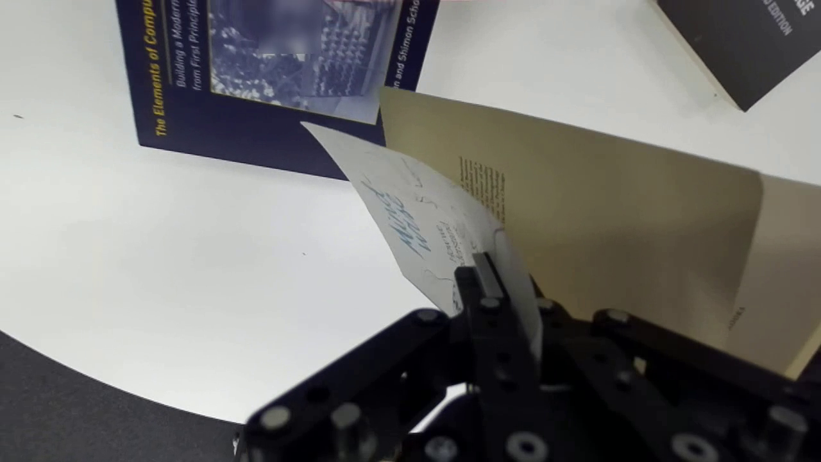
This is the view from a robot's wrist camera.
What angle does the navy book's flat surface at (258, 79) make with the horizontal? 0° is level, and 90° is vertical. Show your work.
Normal (right, down, forward): [0.07, 0.65, -0.75]
Up: [0.06, 0.66, -0.75]
Result: 1°

